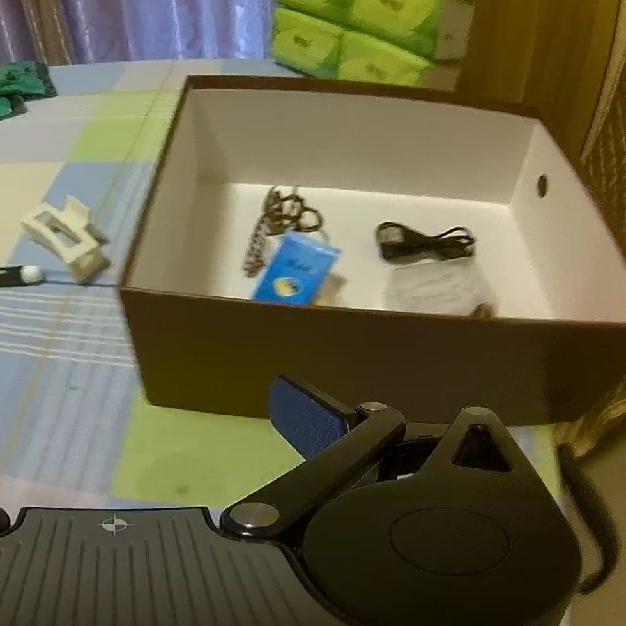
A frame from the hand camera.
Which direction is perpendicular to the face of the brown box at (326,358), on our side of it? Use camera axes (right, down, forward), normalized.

[0.00, 0.79, -0.61]

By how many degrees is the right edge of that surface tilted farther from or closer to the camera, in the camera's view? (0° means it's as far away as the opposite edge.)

0 degrees.

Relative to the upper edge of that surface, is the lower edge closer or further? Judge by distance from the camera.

Further.

